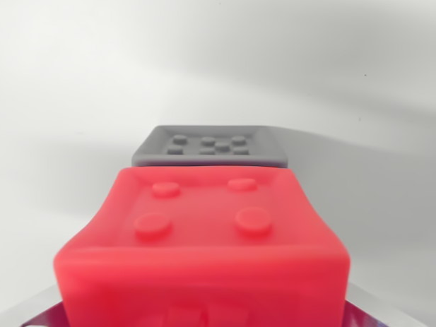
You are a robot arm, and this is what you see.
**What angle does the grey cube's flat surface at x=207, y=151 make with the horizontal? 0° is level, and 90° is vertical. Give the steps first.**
Normal (right, down, forward): x=0.01, y=-0.96, z=-0.27
Up: x=0.01, y=0.29, z=-0.96
Result: 89°

